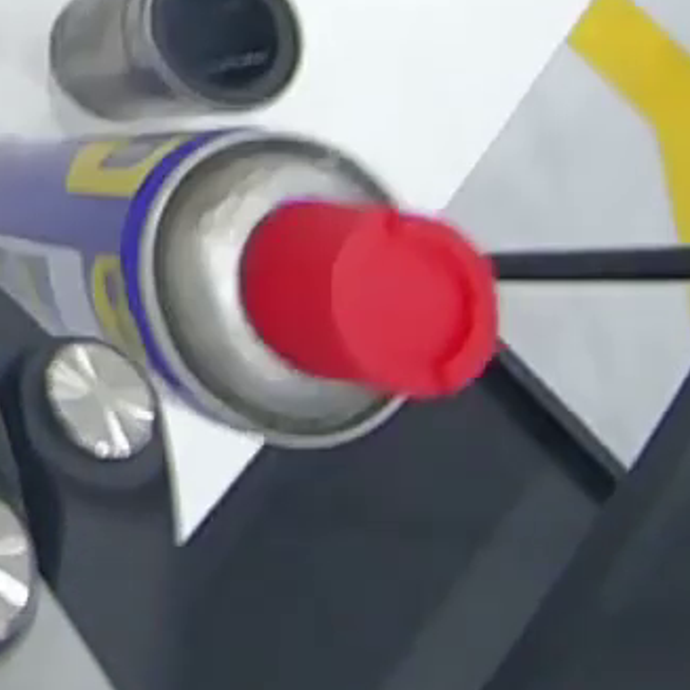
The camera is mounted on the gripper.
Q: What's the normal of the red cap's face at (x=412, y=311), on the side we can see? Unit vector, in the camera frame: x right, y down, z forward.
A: x=0.50, y=0.19, z=-0.84
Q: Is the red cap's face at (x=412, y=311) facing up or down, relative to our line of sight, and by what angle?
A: Down by 11°.
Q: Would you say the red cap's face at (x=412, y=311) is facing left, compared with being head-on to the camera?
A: No.
